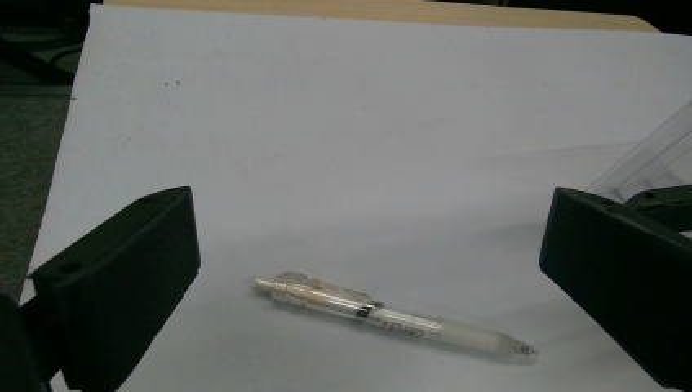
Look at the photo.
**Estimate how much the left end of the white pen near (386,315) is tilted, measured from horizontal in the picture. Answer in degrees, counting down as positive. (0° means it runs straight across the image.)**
-16

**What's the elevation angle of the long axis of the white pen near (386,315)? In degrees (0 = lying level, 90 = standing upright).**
0°

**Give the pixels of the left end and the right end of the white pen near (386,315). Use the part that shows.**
(255,278) and (537,356)

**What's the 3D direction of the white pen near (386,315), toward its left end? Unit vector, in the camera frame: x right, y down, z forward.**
(-0.96, -0.28, -0.02)

